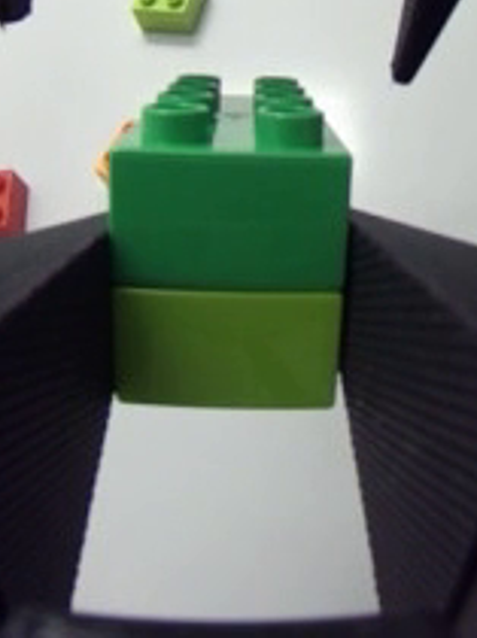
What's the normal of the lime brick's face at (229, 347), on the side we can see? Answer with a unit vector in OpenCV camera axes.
[-0.04, 0.45, -0.89]
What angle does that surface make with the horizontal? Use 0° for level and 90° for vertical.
43 degrees
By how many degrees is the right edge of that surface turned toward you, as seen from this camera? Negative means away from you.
3
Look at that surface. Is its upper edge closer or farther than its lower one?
closer
